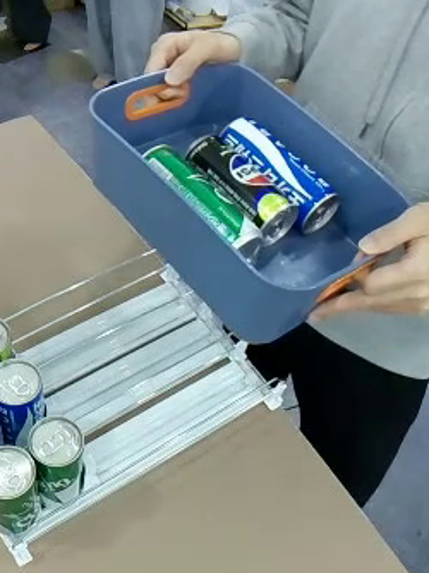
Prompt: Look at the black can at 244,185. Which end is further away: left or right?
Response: The left end

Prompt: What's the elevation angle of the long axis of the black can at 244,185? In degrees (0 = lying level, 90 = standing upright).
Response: 1°

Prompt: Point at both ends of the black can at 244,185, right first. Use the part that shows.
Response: 291,229 and 197,142

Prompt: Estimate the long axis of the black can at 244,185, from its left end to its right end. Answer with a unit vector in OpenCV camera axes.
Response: [0.64, 0.68, -0.36]

